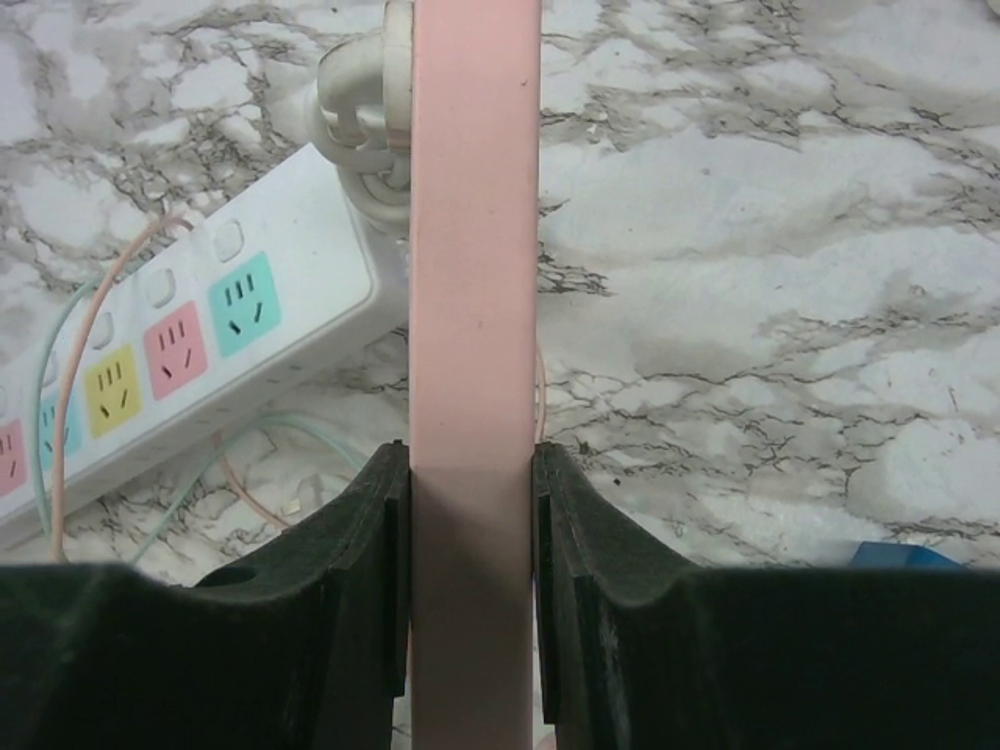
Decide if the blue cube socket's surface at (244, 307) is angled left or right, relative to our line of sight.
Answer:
left
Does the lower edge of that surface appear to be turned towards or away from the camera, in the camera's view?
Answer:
towards
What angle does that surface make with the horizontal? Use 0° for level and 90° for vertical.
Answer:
16°
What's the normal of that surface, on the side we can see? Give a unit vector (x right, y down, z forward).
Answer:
(-0.41, -0.07, -0.91)
